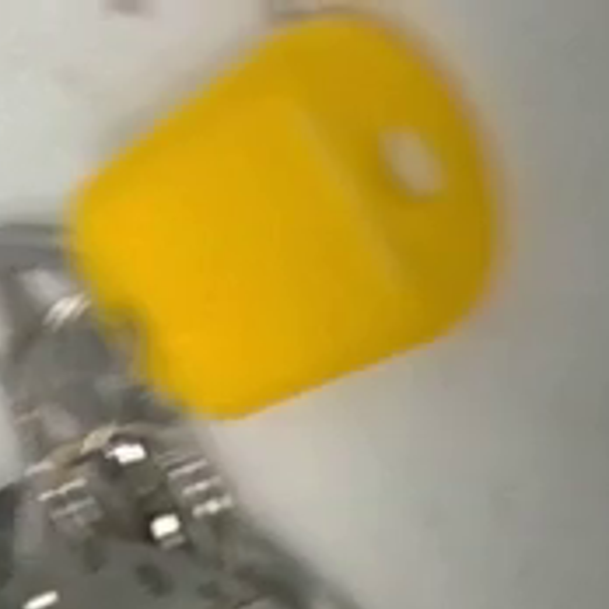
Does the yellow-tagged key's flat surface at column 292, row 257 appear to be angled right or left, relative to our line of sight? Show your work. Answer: Normal (right, down, forward): [-0.65, 0.41, -0.64]
Result: left
